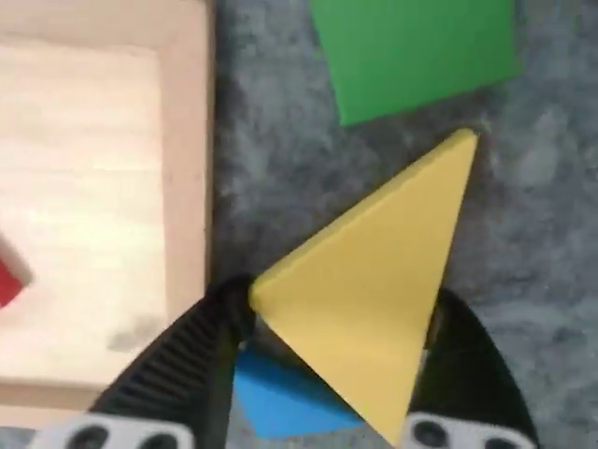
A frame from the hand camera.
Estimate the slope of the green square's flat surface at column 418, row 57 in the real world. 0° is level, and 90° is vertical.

3°

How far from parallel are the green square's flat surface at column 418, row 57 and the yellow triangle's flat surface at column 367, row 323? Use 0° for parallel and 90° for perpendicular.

5°

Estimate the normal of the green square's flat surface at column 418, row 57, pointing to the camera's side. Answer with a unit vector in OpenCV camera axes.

(0.00, 0.45, -0.89)

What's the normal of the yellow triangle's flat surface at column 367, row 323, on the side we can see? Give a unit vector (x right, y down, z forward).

(-0.03, 0.38, -0.92)

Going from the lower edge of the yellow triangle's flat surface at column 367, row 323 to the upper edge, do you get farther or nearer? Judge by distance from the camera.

nearer

